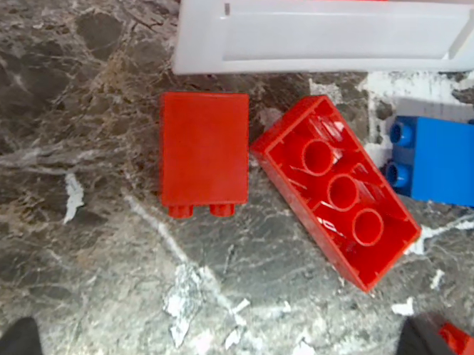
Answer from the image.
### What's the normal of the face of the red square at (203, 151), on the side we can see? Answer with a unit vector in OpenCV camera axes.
x=0.28, y=0.13, z=-0.95

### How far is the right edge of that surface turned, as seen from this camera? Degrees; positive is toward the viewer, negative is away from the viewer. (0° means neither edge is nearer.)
-12

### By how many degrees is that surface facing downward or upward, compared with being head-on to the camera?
Downward by 5 deg.

